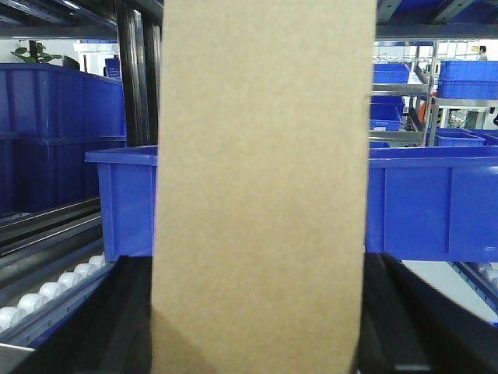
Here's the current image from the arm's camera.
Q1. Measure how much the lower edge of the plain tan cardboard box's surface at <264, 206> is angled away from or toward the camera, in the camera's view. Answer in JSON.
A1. {"direction": "away", "degrees": 8}

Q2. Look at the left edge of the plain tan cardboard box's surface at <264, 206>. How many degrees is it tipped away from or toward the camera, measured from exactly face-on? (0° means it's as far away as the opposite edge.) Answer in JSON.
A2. {"direction": "away", "degrees": 1}

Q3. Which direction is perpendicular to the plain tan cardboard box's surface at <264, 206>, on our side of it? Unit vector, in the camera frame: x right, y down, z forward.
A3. (-0.06, 0.08, -0.99)

